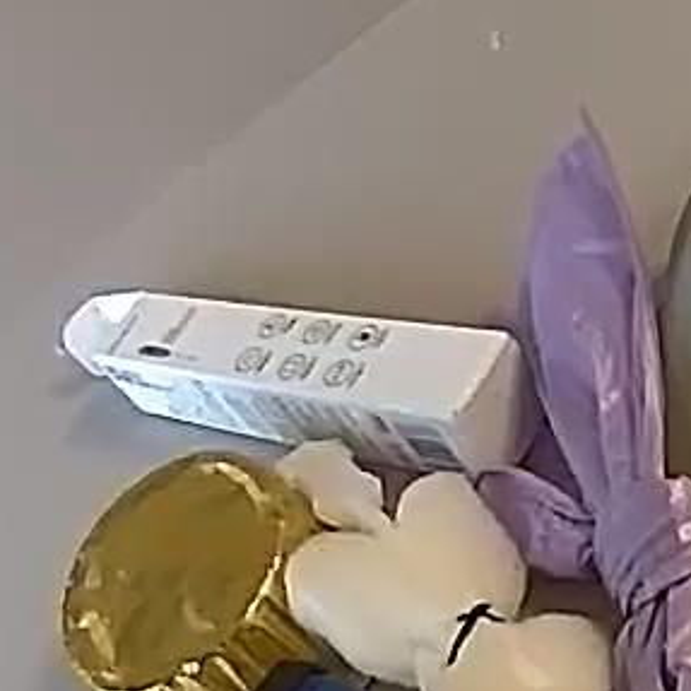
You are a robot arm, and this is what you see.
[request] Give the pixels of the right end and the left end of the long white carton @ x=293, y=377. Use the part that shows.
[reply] x=528, y=414 and x=62, y=336
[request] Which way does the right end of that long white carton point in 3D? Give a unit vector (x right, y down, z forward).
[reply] x=0.71, y=0.09, z=-0.70
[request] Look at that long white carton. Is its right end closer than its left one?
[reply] Yep.
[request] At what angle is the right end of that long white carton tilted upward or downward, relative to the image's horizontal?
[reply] Downward by 10°.
